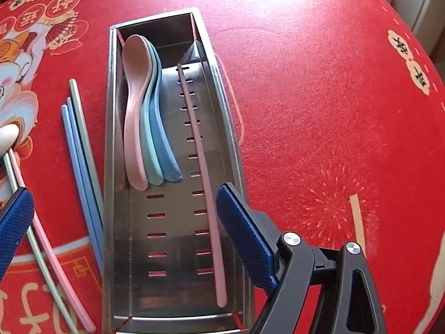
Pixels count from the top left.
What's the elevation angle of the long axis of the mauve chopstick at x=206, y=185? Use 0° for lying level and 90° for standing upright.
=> 0 degrees
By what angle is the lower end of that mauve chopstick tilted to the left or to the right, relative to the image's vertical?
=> 10 degrees right
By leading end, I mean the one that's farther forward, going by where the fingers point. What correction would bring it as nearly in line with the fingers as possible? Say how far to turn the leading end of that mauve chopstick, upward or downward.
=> Turn it 45 degrees down
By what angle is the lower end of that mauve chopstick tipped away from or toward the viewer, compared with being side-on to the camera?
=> 18 degrees toward
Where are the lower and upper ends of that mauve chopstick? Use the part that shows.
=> x=222, y=307 and x=178, y=64
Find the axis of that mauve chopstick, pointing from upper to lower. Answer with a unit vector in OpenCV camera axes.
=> [0.23, 0.93, -0.29]
